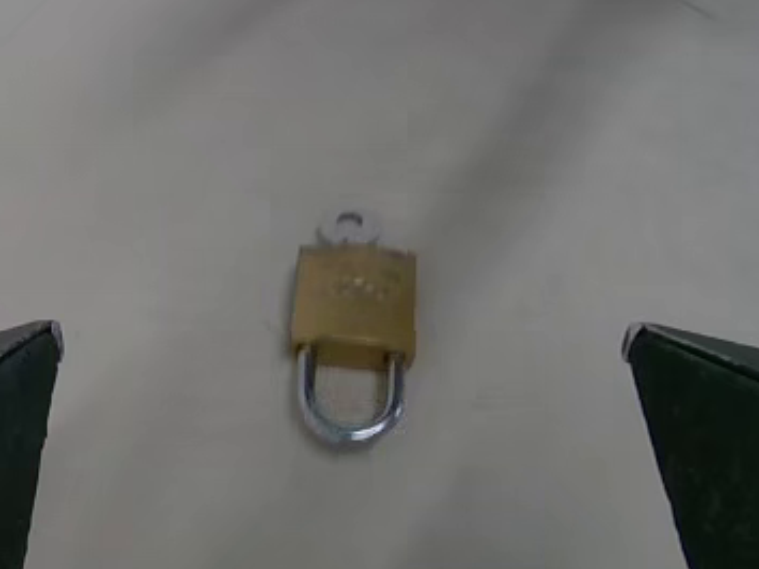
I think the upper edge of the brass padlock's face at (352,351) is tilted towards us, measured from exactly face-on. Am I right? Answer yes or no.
No.
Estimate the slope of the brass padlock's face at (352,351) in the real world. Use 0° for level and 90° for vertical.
7 deg.
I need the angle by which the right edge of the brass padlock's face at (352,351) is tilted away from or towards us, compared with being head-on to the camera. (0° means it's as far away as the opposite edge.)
5 deg away from us.
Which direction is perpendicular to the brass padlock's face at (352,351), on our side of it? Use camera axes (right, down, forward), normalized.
[0.10, -0.50, -0.86]
